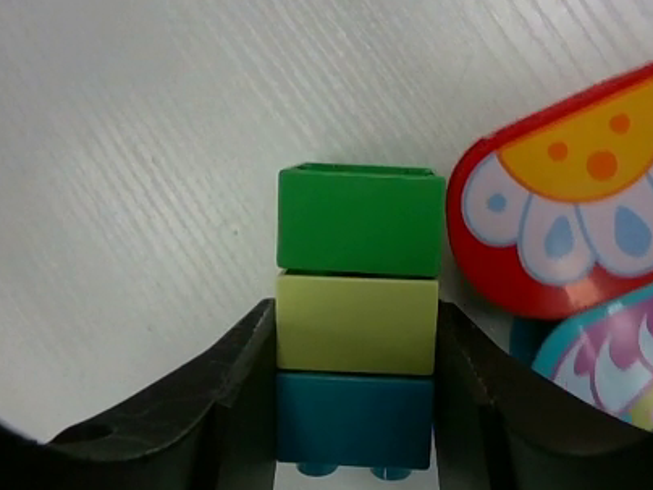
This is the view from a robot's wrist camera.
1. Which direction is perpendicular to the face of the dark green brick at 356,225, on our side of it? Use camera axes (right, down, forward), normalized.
[-0.12, 0.20, -0.97]
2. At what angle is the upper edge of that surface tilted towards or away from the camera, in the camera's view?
10° towards
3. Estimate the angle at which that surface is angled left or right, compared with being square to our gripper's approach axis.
5° left
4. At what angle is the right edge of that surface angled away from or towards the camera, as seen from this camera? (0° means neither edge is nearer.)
5° towards
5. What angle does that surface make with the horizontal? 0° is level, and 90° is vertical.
4°
